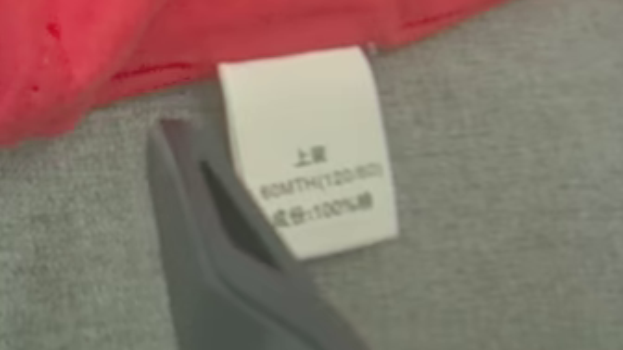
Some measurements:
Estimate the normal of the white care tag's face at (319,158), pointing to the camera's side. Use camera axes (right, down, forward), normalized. (0.59, -0.18, -0.79)
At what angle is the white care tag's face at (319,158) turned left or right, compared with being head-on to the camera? 38 degrees right.
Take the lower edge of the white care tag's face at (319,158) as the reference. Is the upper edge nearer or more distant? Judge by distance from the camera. More distant.
